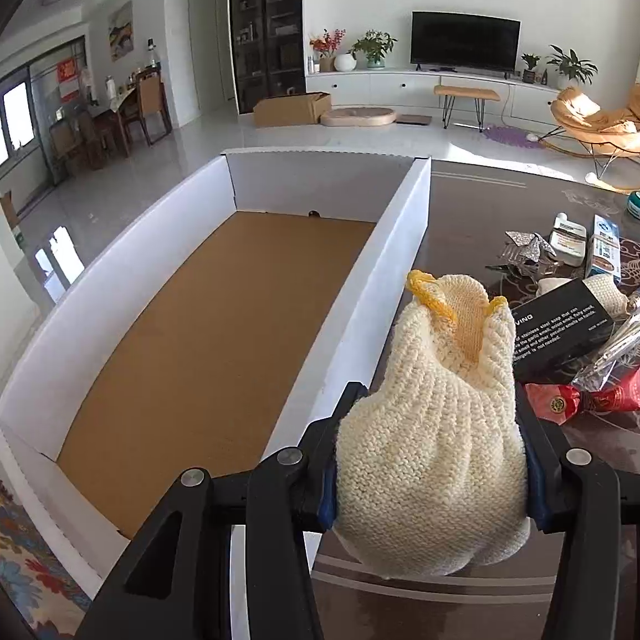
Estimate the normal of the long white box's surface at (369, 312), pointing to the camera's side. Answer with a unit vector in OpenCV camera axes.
x=0.91, y=0.19, z=-0.37

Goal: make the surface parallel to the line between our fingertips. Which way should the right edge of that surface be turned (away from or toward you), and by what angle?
turn it toward me by 79 degrees

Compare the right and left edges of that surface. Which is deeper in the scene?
right

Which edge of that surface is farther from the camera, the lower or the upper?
lower

